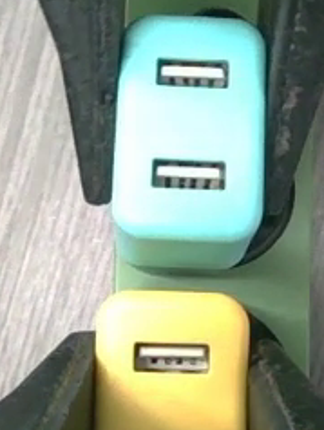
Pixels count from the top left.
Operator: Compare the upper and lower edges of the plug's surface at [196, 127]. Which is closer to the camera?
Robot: Lower
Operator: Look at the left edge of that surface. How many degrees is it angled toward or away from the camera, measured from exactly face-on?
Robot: 3 deg toward
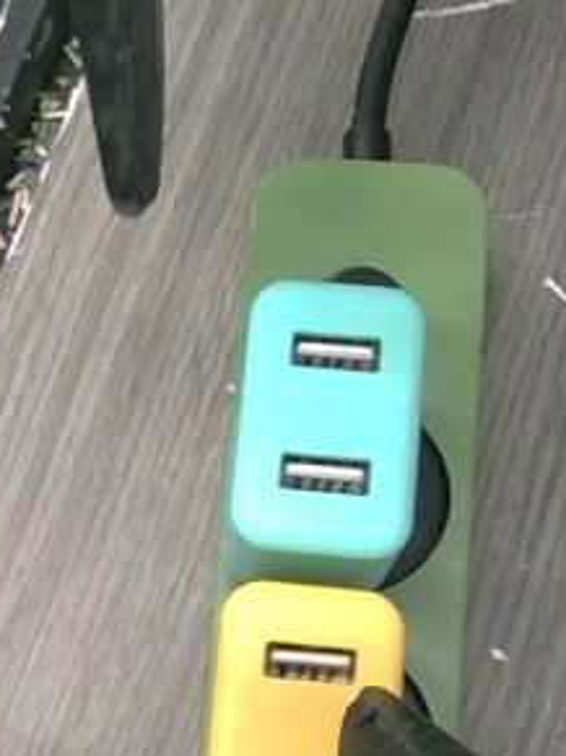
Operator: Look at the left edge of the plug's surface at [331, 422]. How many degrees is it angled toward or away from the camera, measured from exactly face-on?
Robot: 5 deg toward
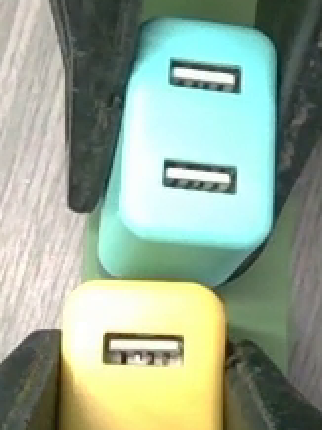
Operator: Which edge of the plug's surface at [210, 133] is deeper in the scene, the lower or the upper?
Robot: Upper
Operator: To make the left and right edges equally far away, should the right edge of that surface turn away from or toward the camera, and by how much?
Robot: Turn it 13 deg toward the camera
